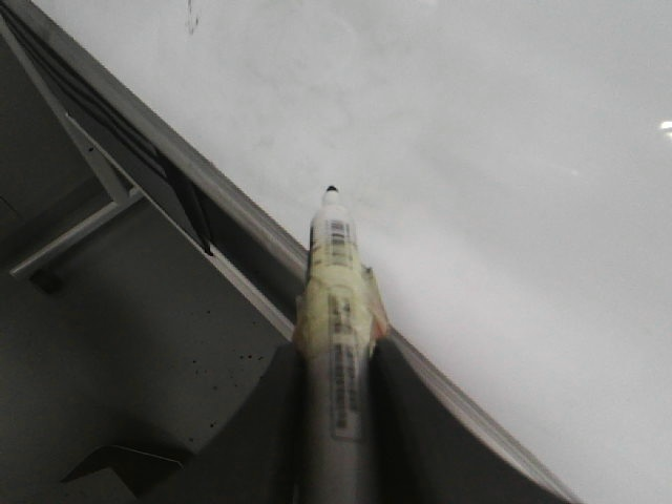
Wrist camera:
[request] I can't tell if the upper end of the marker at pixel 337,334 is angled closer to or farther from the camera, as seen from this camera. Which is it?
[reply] Farther
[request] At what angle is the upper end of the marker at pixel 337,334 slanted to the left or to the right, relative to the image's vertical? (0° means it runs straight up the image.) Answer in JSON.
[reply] {"direction": "left", "degrees": 2}
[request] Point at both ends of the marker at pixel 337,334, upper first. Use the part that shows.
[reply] 332,186 and 343,502
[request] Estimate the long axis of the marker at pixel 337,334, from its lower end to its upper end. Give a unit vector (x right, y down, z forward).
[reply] (-0.02, -0.56, 0.83)
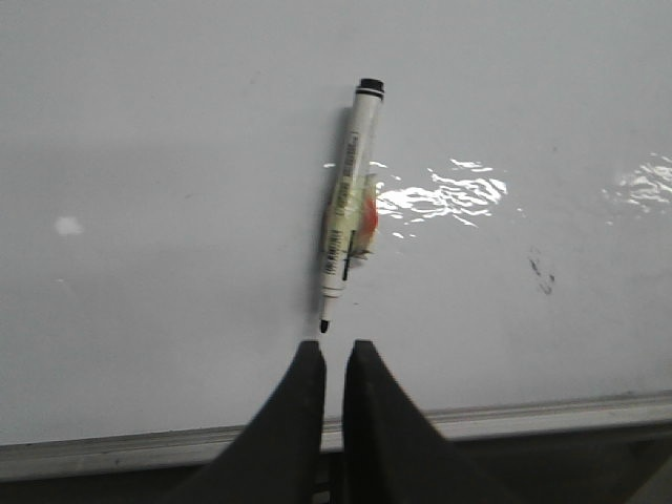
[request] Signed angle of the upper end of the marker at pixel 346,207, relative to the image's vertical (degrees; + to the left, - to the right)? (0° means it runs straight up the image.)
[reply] -11
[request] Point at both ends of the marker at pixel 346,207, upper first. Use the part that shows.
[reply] 371,78 and 321,332
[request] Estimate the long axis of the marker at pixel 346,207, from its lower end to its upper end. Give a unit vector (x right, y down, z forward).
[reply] (0.19, -0.97, -0.12)
